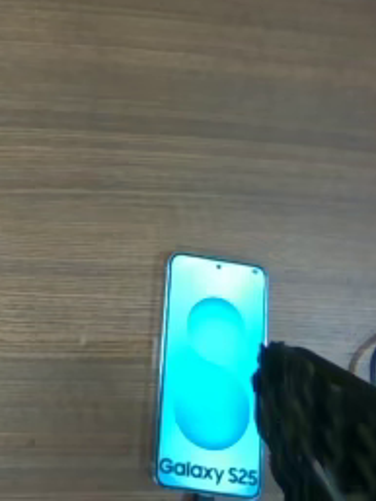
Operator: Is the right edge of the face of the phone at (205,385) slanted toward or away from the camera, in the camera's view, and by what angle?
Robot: Away by 26°
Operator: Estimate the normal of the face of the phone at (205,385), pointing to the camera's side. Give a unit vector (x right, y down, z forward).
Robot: (0.42, -0.10, -0.90)
